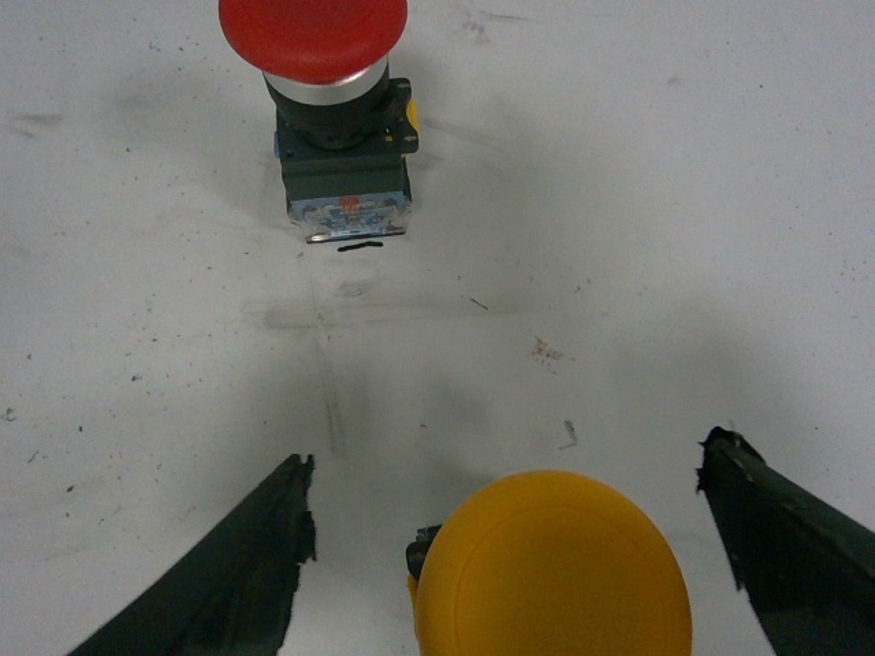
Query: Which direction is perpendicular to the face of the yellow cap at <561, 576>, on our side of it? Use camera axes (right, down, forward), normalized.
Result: [0.00, -0.37, -0.93]
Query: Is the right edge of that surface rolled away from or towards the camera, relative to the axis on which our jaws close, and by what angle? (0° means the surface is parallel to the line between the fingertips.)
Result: 0°
